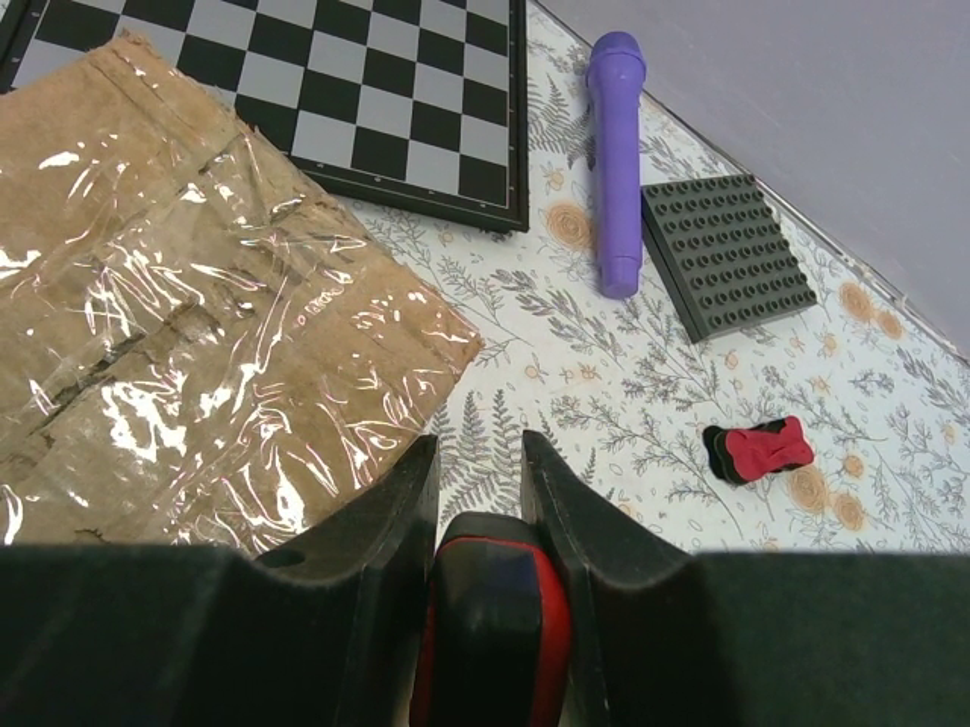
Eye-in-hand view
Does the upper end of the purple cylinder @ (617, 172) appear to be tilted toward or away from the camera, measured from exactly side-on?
away
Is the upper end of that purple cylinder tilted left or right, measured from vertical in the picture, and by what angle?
1° left
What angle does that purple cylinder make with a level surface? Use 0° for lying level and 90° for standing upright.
4°
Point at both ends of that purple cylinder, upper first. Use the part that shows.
(613, 32) and (620, 297)
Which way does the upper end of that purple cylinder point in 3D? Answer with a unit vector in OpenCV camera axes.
[0.05, -0.94, 0.33]
